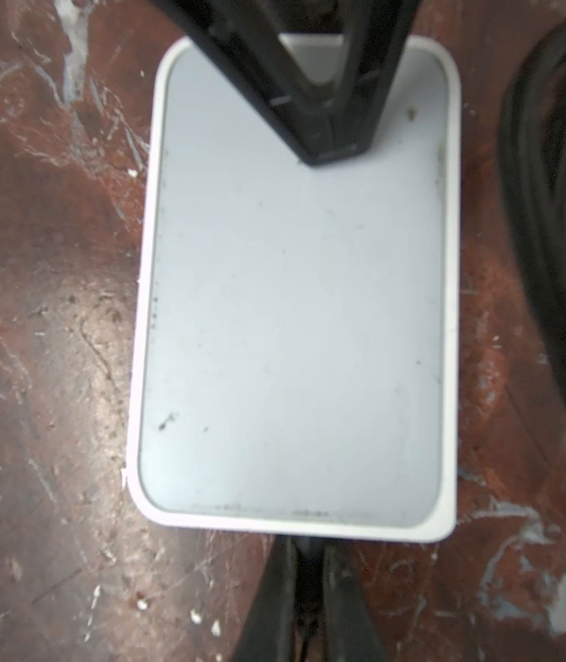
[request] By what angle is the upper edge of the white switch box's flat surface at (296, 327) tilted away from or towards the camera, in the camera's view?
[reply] 7° away from the camera
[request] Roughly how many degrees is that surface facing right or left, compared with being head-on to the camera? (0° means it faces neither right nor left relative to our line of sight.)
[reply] 5° left
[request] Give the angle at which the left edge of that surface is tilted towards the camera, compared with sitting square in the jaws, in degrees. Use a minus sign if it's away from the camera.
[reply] -4
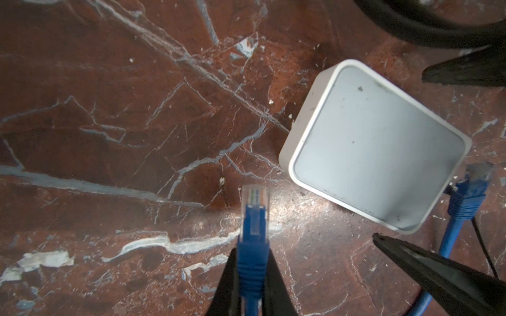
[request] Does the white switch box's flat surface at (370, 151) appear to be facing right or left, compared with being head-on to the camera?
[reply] right
